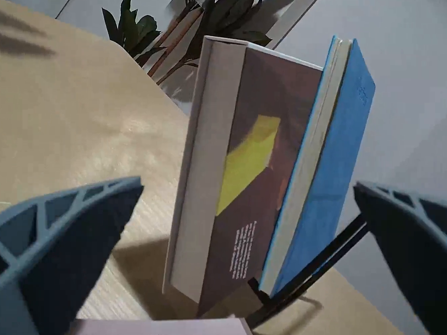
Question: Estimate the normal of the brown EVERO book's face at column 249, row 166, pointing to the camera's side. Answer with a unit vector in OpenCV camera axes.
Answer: (0.78, 0.33, -0.53)

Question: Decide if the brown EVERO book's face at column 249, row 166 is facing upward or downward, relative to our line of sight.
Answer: down

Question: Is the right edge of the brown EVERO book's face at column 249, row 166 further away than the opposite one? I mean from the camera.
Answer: yep

